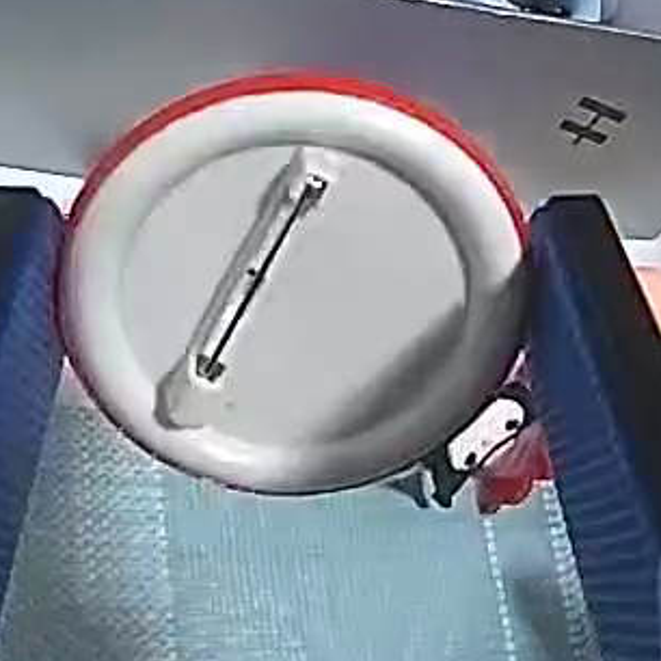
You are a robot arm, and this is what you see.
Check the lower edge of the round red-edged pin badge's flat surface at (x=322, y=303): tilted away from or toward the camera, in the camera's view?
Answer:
Away.
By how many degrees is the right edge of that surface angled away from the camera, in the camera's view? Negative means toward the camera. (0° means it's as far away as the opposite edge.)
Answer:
6
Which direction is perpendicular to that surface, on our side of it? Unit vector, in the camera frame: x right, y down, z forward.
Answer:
[0.11, 0.36, -0.93]
